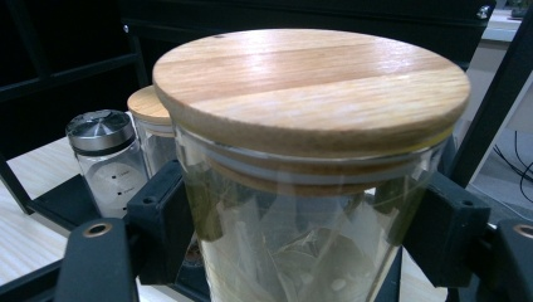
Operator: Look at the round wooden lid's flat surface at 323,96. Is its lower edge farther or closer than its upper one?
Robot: Closer.
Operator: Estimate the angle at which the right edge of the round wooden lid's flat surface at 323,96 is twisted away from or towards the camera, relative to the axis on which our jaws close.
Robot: 0°.
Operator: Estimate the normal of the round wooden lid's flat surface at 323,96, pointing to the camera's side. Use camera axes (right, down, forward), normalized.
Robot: [0.00, -0.80, -0.59]
